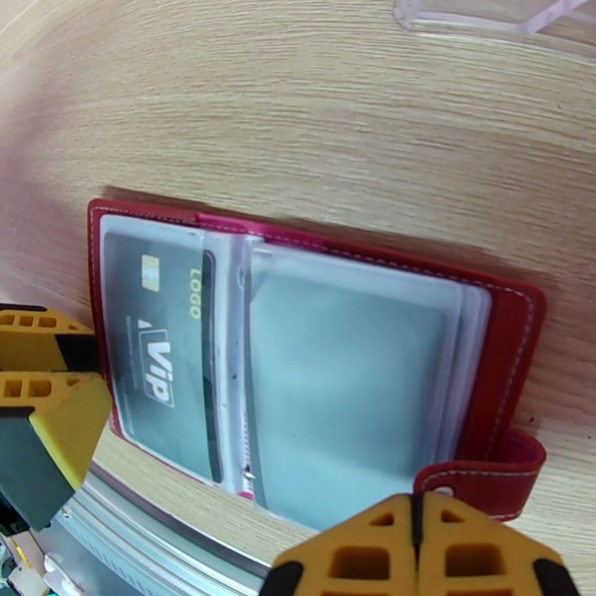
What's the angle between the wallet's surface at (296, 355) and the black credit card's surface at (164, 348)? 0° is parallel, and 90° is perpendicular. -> 2°
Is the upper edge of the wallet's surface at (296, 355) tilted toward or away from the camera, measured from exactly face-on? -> Toward
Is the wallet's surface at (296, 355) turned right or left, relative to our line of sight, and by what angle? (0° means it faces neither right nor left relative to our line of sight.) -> Left by 29°
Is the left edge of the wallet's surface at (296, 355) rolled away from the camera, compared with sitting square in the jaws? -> Yep
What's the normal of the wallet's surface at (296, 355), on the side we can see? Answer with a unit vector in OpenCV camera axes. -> [-0.46, 0.23, -0.86]
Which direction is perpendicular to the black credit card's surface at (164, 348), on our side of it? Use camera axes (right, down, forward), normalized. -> [-0.44, 0.25, -0.87]
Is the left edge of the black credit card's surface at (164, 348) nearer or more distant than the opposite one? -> More distant
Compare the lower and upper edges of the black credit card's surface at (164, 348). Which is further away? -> Lower
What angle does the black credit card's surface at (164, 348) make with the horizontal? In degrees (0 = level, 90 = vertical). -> 1°
